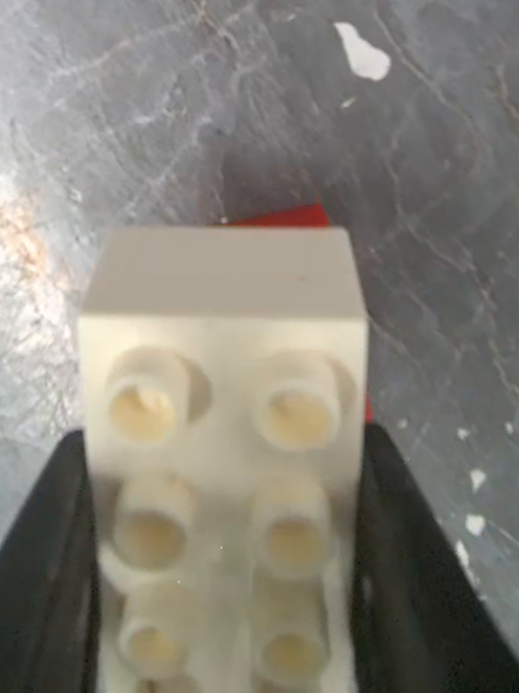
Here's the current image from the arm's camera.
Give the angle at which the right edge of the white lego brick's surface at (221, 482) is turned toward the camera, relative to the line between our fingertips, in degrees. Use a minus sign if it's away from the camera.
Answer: 3
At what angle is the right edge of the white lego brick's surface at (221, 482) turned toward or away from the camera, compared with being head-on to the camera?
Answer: Toward the camera by 4°
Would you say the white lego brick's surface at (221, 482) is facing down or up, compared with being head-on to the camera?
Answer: Down
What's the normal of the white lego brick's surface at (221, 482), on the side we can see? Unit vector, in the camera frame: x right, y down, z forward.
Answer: [-0.01, 0.49, -0.87]
